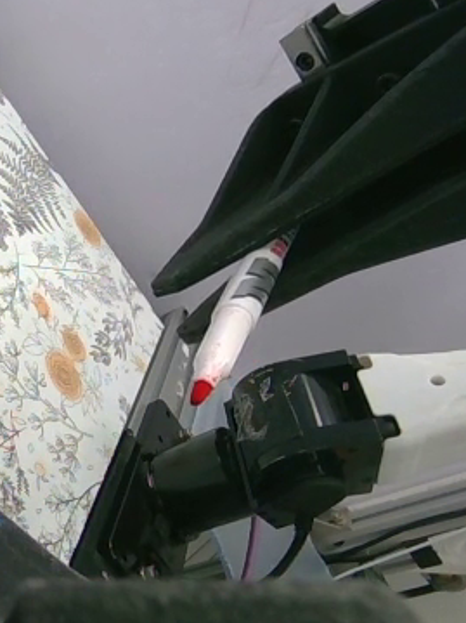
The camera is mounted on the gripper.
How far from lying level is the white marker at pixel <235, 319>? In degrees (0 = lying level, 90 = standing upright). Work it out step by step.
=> Ends: upper <280, 228>; lower <193, 404>
Axis, lower to upper (right, down, forward): x=0.22, y=-0.48, z=0.85
Up: x=0.86, y=-0.46, z=-0.22
Result: 13 deg.
